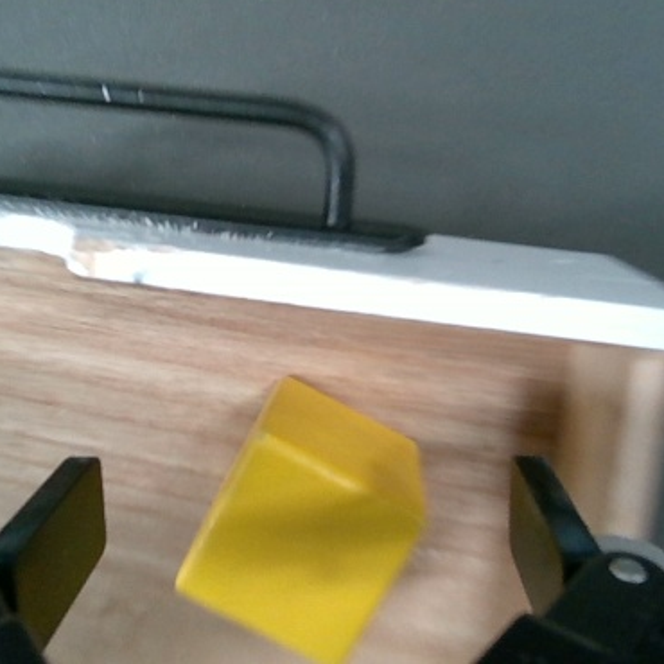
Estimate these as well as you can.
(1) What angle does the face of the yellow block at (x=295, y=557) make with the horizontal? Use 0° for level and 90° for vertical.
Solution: 1°
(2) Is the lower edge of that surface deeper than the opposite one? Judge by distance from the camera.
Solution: yes
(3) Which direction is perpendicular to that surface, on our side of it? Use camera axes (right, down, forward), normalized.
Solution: (-0.04, 0.29, -0.96)
